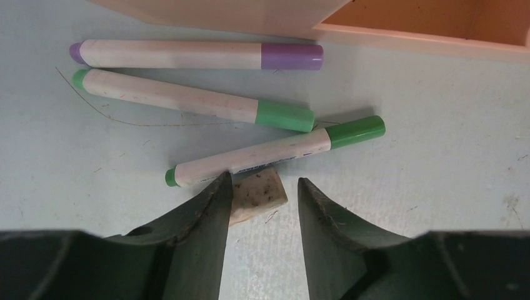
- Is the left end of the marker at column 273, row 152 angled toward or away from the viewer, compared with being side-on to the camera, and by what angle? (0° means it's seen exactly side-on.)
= 2 degrees away
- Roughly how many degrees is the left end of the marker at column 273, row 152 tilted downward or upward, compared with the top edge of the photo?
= 14 degrees down
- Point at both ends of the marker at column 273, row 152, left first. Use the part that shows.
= column 165, row 179 and column 384, row 124
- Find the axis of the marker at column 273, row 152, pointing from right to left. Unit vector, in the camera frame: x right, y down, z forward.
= x=-0.97, y=0.24, z=0.06
